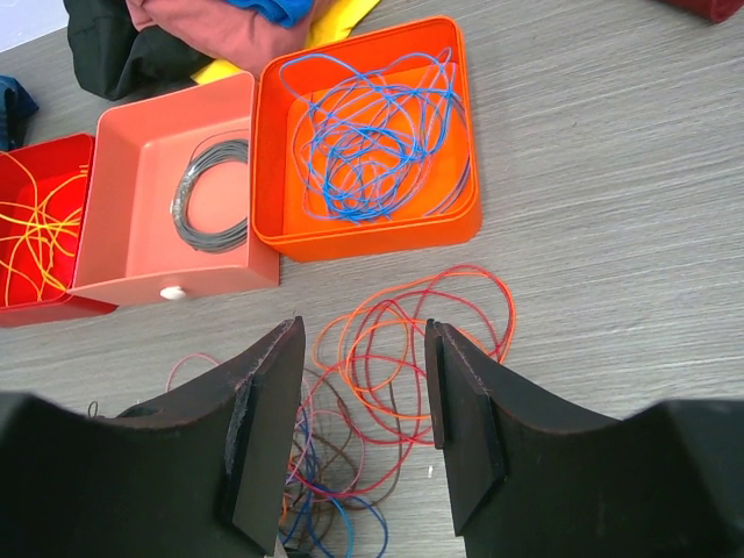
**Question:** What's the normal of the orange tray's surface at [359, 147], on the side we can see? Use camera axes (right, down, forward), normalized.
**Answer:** x=-0.29, y=-0.25, z=-0.92

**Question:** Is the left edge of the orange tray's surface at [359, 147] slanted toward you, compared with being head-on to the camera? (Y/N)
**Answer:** N

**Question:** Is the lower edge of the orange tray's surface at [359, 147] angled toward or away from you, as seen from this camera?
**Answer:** toward

